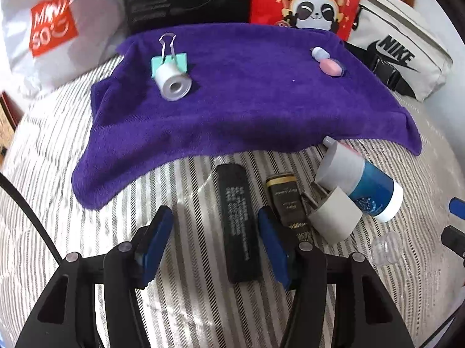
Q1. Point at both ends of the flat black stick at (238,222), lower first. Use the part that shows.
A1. (245,282) and (230,162)

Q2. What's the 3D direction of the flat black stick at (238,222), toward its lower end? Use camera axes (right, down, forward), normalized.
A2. [0.13, 0.91, -0.39]

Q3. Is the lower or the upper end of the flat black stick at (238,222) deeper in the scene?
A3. Upper.

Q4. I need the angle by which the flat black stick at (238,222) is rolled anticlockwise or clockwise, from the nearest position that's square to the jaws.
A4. 7 deg anticlockwise.

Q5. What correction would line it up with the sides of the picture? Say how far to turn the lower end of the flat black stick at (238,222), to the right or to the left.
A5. Turn it 7 deg left.

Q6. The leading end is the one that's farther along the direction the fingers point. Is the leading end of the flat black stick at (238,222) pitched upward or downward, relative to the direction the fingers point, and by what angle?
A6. 47 deg up.

